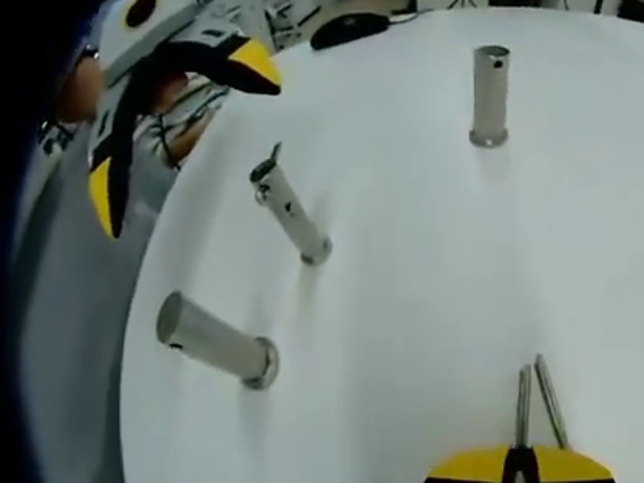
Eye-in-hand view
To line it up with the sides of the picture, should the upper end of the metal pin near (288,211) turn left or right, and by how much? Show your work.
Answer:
Ends: upper (255,160); lower (324,261)
Result: Turn it 34° right.
